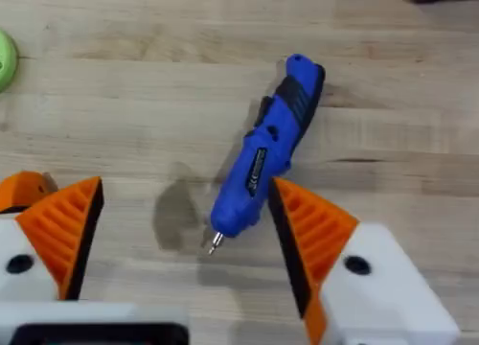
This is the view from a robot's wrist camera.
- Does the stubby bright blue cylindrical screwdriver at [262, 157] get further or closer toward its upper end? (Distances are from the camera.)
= Further.
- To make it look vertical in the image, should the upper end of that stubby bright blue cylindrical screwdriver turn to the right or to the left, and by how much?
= Turn it 29° left.
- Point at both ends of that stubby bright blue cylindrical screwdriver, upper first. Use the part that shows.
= [317, 62] and [212, 246]
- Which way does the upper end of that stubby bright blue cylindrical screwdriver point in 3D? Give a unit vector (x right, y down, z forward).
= (0.49, -0.86, 0.13)
